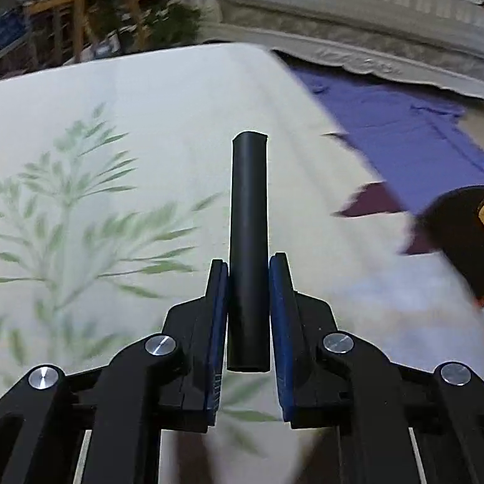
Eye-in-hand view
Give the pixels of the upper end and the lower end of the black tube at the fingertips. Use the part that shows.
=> <250, 131> and <249, 372>
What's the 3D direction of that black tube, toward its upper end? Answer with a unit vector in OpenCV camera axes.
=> [0.01, -0.90, 0.43]
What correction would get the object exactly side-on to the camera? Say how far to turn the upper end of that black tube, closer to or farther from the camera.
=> Turn it closer to the camera by 27°
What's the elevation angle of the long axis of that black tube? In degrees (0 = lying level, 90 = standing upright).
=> 12°
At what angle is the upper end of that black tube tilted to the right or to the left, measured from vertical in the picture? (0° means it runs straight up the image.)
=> 0°
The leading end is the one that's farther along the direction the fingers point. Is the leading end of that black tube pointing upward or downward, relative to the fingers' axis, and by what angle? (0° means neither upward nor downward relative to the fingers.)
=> Up by 39°
